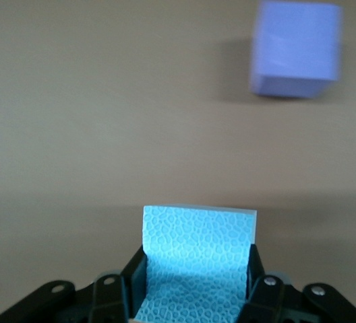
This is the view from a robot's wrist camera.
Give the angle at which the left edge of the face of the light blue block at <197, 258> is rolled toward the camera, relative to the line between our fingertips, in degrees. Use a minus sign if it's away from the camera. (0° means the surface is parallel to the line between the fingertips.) -6
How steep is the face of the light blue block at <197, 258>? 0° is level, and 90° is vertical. 6°
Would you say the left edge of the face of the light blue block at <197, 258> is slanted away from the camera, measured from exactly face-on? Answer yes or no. yes
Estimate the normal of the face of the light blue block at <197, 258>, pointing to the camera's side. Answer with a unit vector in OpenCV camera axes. [-0.24, -0.08, -0.97]
